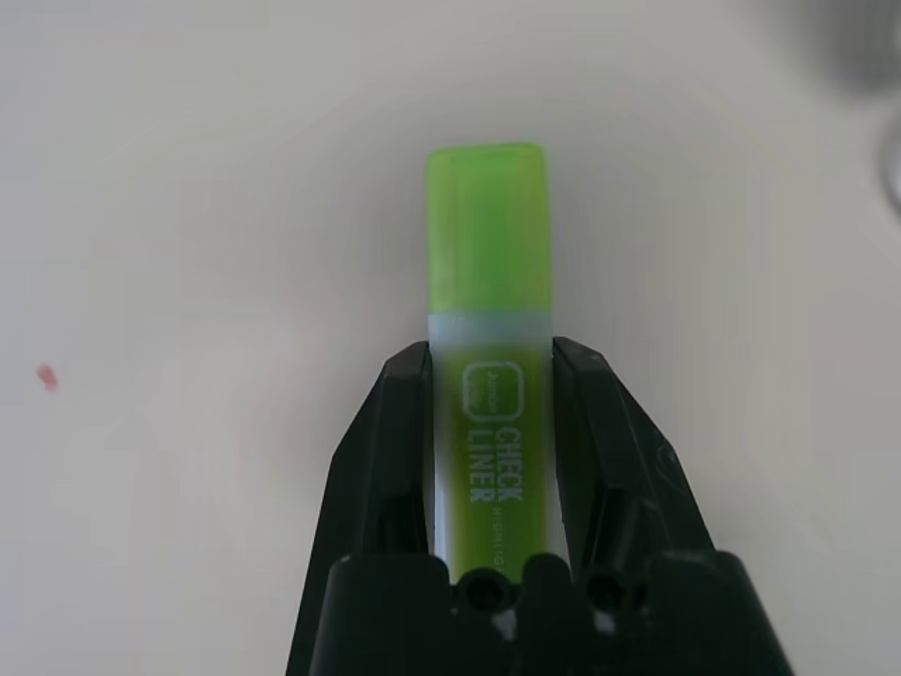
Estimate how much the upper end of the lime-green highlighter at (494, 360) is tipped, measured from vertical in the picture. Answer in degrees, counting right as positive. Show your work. Ends: upper (484, 145); lower (504, 580)
Result: -3
